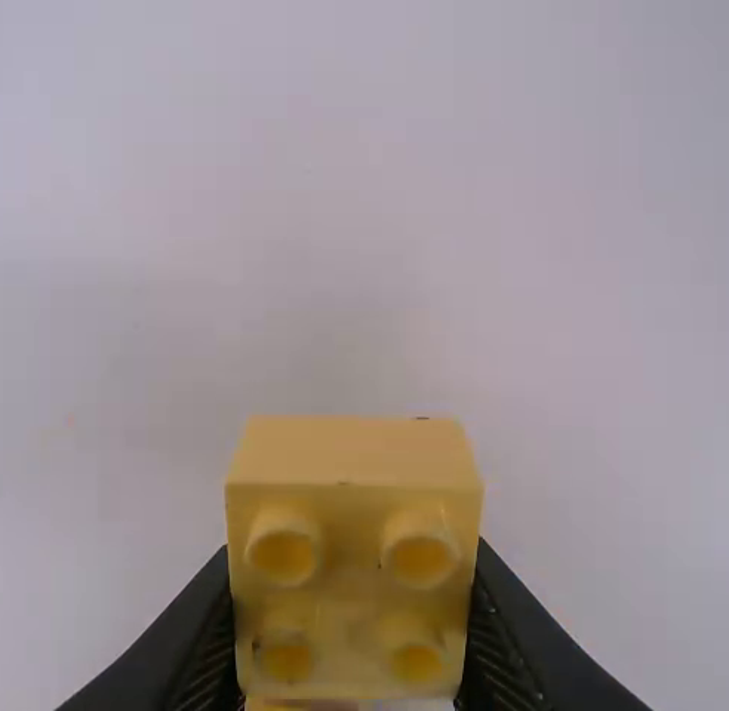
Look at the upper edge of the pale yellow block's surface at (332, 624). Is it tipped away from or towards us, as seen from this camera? Towards.
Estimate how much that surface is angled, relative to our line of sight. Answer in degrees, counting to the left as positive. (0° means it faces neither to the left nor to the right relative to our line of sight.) 0
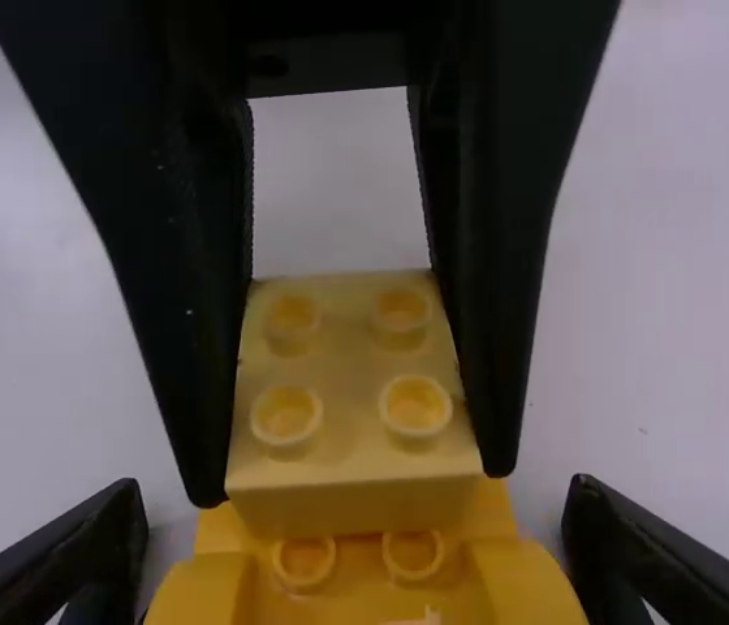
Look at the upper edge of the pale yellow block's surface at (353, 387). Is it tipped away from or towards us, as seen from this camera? Away.
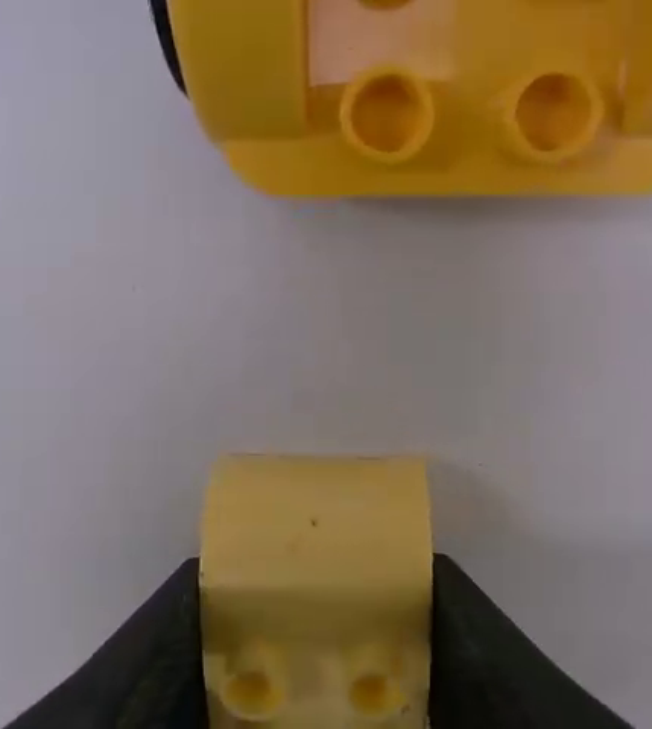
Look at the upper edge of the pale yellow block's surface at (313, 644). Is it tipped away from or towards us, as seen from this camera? Towards.
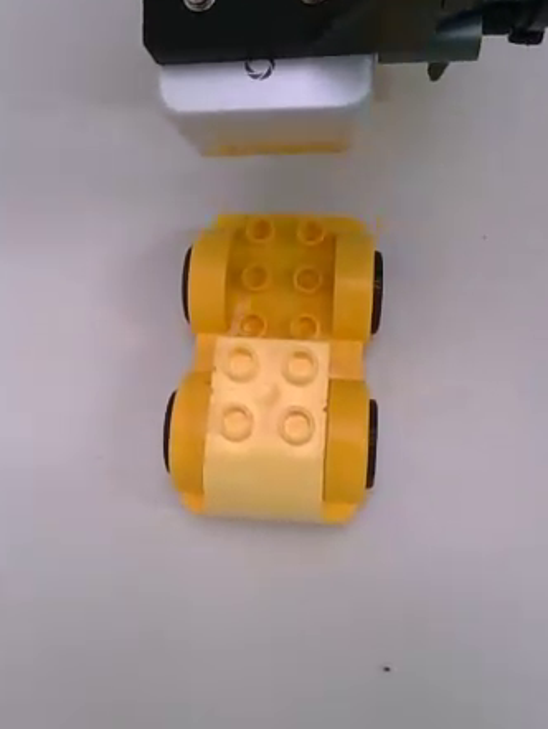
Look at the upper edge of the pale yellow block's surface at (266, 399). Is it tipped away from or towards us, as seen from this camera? Away.
